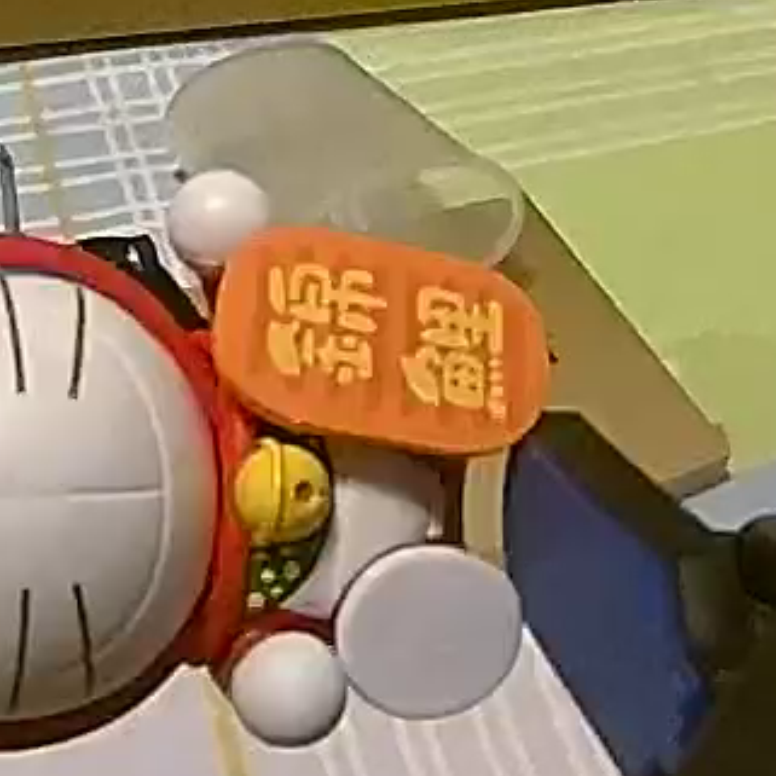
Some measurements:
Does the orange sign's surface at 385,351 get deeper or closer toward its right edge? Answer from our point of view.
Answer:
Deeper.
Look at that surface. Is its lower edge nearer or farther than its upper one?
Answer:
Nearer.
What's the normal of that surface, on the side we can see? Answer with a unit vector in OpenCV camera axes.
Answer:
[0.33, -0.36, -0.87]
